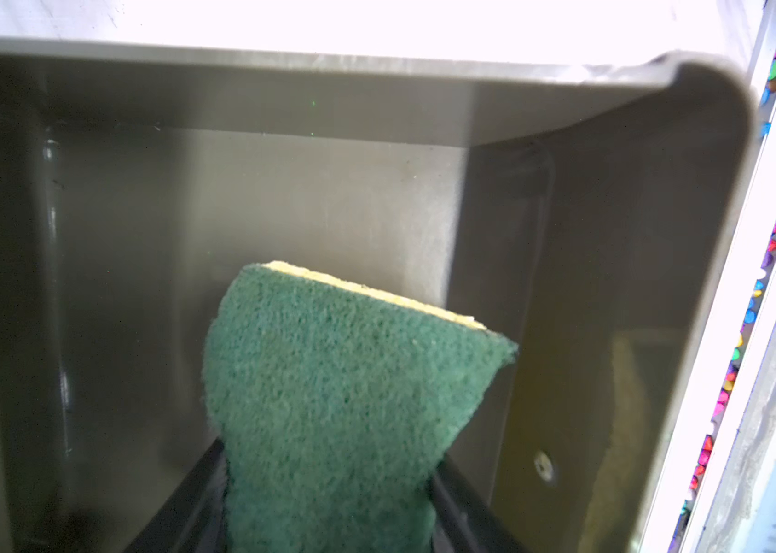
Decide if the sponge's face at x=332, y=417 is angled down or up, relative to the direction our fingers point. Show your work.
Normal (right, down, forward): (0.08, 0.08, -0.99)
Fingers: (-0.17, -0.46, 0.87)
Result: Up

